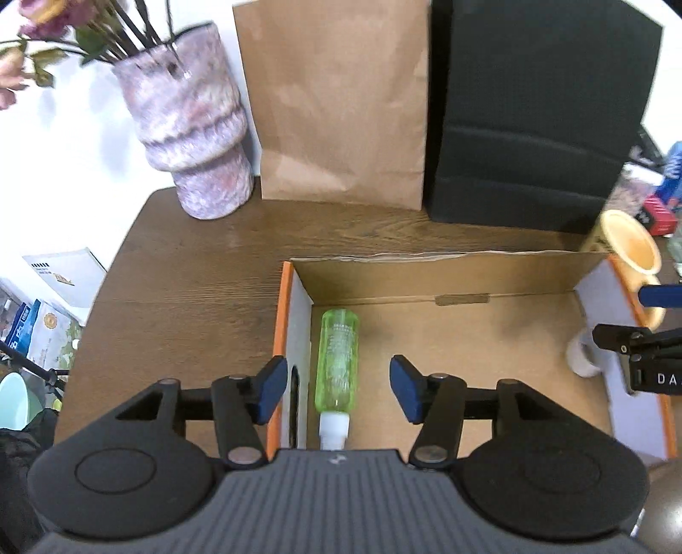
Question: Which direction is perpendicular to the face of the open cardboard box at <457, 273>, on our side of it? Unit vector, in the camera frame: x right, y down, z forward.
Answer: x=0.01, y=0.80, z=-0.60

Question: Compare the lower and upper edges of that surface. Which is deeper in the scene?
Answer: Lower.

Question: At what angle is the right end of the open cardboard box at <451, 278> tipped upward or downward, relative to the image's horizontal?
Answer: 3 degrees up.

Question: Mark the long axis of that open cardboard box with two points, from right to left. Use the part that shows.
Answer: <605, 270> and <293, 286>

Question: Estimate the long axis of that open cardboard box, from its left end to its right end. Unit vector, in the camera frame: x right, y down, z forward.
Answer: x=1.00, y=-0.05, z=-0.05

